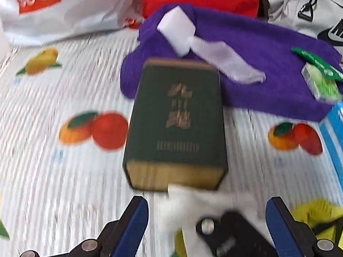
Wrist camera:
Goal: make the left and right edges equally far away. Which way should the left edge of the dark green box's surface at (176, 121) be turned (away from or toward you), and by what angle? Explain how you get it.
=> Normal (right, down, forward): (0.04, -0.58, -0.81)
Result: Turn it away from me by 4 degrees
